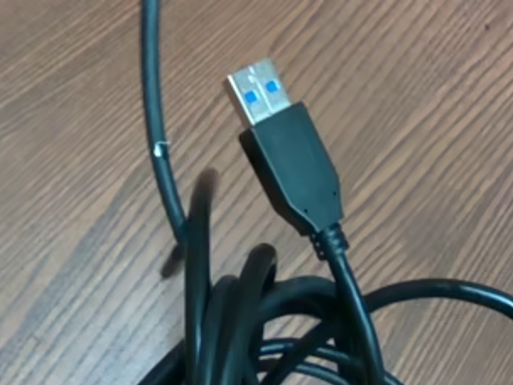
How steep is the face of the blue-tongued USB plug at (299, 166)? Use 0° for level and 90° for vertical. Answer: 24 degrees.
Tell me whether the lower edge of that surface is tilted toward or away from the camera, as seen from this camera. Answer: Toward.
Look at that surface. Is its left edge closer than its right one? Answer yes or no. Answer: Yes.
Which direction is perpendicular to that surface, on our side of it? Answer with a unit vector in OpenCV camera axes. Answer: x=0.32, y=-0.16, z=-0.93
